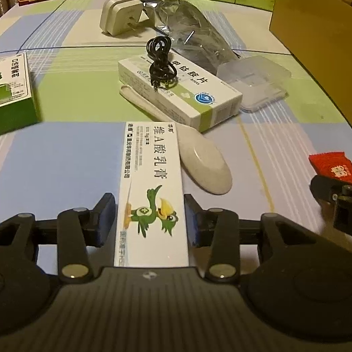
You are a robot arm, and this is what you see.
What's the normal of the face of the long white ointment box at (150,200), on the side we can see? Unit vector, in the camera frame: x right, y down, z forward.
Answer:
x=0.08, y=-0.59, z=-0.80
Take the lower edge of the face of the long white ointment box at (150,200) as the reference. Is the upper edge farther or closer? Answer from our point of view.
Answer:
farther
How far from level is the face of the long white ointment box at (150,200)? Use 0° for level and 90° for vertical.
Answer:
2°
